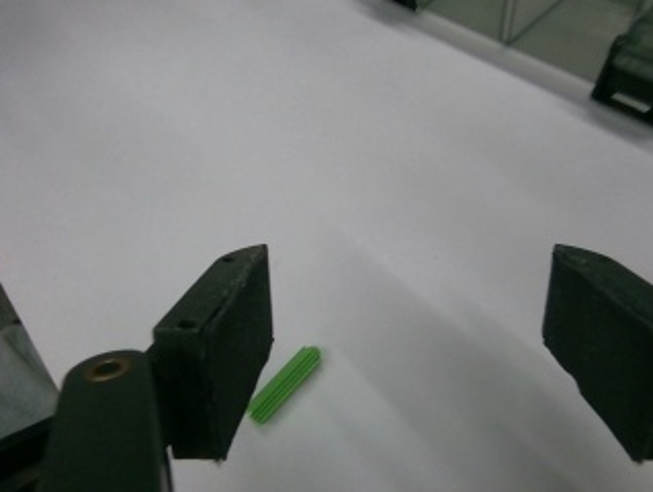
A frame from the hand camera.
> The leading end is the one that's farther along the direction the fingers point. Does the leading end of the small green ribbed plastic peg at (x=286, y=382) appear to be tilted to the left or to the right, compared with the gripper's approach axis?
to the right
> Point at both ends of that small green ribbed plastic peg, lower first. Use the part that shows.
(x=252, y=418) and (x=318, y=347)
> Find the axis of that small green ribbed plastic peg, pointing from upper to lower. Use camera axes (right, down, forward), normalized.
(-0.70, 0.68, -0.22)
